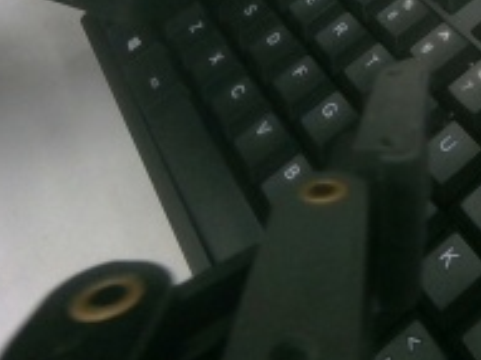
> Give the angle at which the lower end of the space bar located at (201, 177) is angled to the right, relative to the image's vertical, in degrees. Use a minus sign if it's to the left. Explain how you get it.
Ends: lower (240, 251); upper (161, 102)
Result: 28
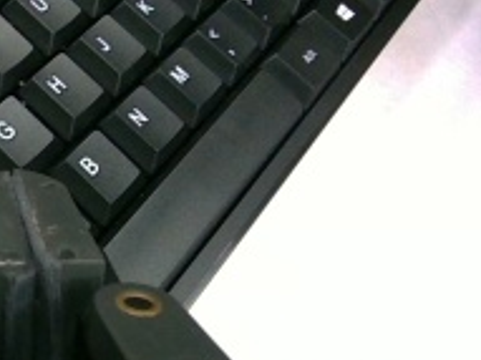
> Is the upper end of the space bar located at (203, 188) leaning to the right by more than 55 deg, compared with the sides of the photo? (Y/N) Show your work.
Ends: upper (287, 83); lower (125, 283)
Result: N
